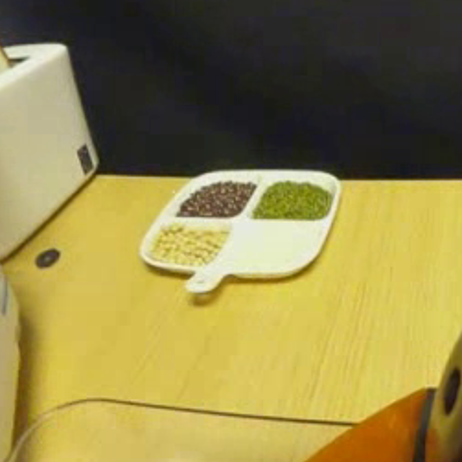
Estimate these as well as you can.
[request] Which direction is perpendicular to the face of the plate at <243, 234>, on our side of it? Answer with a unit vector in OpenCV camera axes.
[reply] x=-0.21, y=-0.80, z=-0.57
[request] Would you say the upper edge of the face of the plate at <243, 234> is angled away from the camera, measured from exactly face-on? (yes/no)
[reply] Yes
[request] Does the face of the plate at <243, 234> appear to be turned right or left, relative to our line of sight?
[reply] Left
